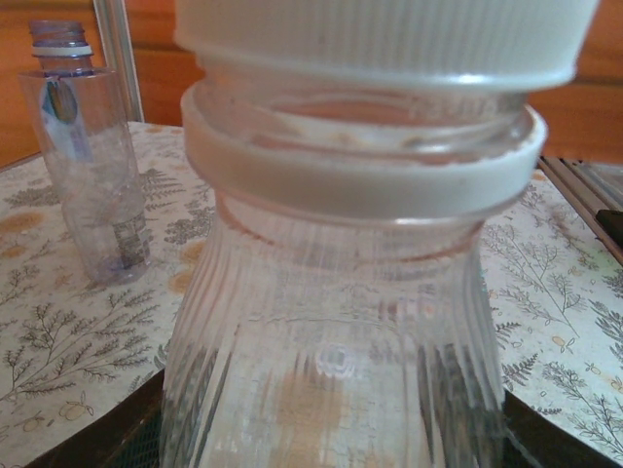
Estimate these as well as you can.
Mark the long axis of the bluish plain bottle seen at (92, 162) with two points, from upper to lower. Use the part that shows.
(52, 21) and (125, 281)

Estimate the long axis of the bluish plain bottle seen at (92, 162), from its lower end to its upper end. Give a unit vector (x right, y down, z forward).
(0.00, -0.88, -0.48)

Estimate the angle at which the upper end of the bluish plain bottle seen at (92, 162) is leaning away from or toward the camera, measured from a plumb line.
4° away from the camera

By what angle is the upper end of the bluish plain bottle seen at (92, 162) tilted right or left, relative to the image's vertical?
16° left

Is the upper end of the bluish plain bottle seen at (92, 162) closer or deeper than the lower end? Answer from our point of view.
closer

